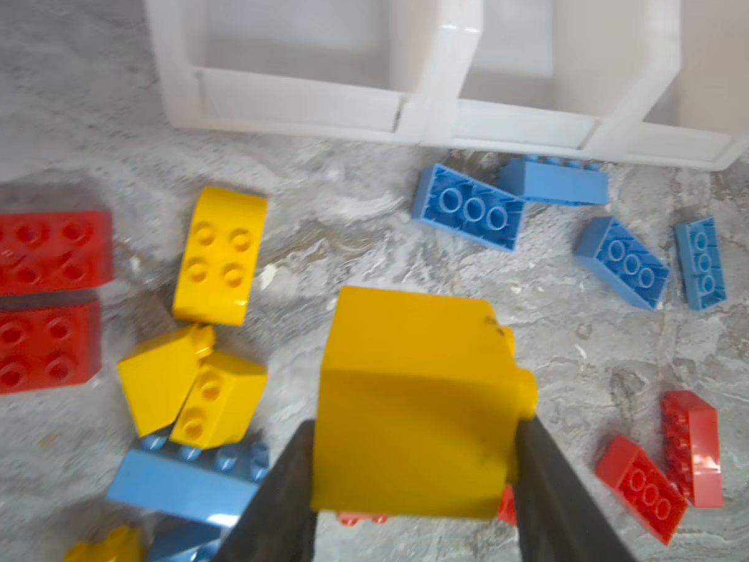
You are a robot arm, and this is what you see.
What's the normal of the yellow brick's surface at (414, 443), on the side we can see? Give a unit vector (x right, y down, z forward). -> [-0.06, 0.34, -0.94]
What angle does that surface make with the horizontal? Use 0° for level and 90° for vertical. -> 21°.
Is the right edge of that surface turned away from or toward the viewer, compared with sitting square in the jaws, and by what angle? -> Away by 1°.
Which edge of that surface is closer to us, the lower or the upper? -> Upper.
